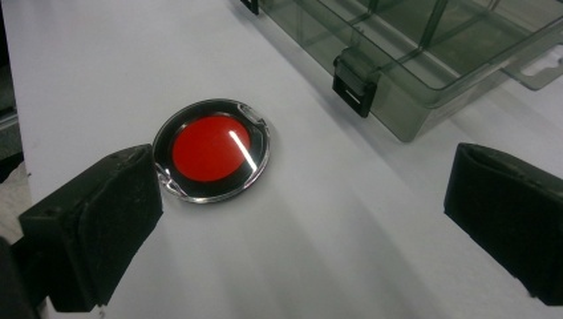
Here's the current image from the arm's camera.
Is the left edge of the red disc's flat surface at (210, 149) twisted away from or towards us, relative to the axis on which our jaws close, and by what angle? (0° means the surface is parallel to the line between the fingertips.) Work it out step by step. Normal (right, down, forward): x=-0.03, y=-0.49, z=-0.87
Line between the fingertips: x=1.00, y=0.01, z=0.01
Result: 2 deg away
